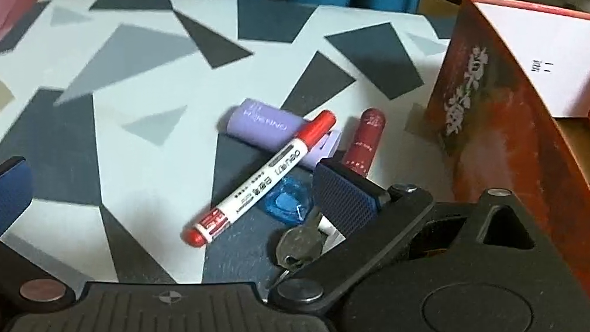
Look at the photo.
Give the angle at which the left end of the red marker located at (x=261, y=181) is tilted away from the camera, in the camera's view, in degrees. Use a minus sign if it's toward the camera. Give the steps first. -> Ends: left (x=188, y=245); right (x=332, y=113)
Axis, right to left (right, down, forward): (-0.65, 0.63, -0.44)
Result: -23
